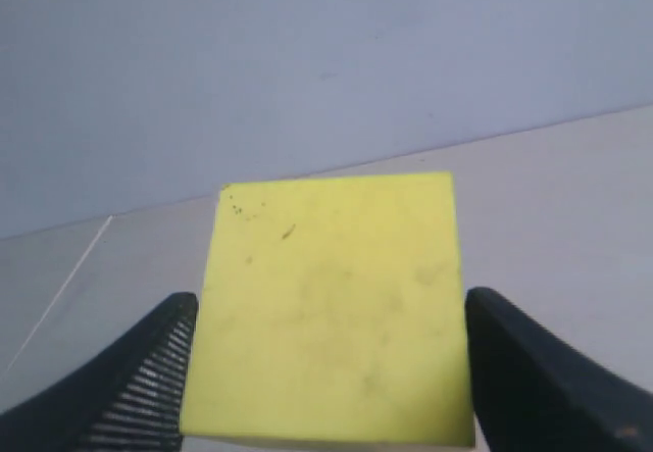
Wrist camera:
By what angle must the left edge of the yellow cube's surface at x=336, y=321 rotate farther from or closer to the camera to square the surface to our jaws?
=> turn it 13° closer to the camera
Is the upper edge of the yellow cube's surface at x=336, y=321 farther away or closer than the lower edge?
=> farther away
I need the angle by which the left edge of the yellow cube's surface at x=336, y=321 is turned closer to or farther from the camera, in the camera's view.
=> 11° farther
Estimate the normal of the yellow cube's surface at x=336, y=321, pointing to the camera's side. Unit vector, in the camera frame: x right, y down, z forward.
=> x=-0.19, y=-0.46, z=-0.86
